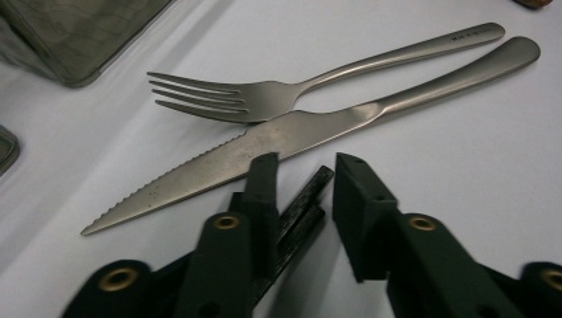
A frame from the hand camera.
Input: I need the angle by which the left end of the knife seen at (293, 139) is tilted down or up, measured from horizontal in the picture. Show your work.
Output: Ends: left (75, 220); right (539, 48)
Result: 20 degrees down
